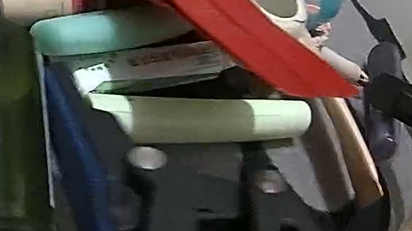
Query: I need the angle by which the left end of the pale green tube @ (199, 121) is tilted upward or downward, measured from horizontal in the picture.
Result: 2 degrees up
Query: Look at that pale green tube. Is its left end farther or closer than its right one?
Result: closer
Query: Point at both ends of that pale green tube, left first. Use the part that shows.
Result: (86, 113) and (310, 121)
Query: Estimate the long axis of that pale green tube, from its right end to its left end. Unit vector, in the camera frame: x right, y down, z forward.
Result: (-0.78, -0.07, -0.62)
